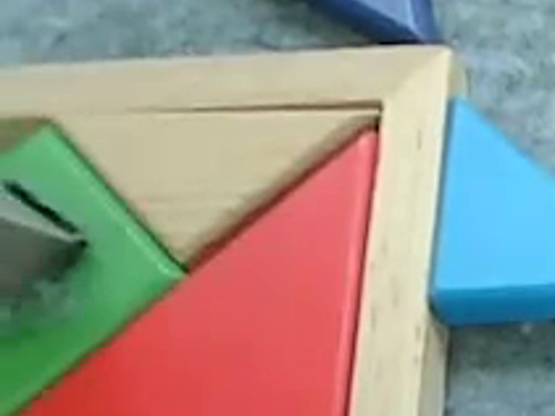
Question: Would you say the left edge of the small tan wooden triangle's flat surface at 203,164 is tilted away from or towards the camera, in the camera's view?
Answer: away

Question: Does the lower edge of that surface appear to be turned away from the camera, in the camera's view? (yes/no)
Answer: no

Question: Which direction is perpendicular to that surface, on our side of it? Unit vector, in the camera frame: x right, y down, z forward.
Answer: (-0.41, -0.48, -0.78)

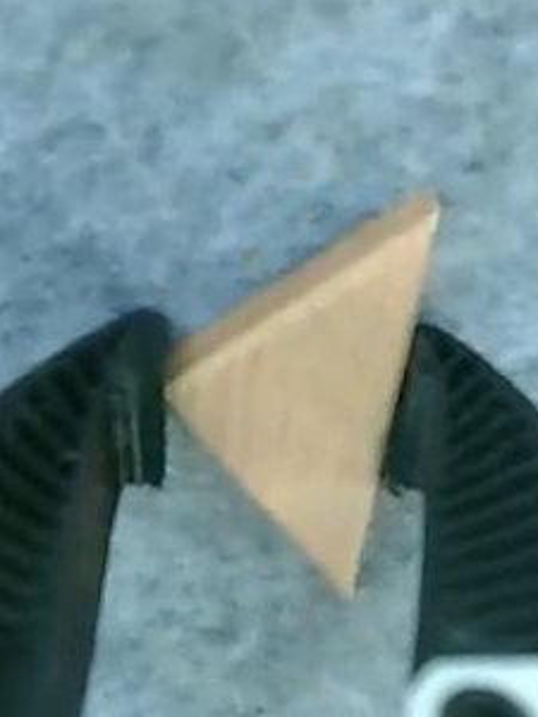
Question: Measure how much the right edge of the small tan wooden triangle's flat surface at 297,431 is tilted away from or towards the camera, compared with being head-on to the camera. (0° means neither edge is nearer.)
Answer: towards by 1 degree

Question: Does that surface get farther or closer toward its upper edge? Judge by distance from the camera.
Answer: closer

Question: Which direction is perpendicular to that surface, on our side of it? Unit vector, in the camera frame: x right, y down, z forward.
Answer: (-0.04, 0.57, -0.82)

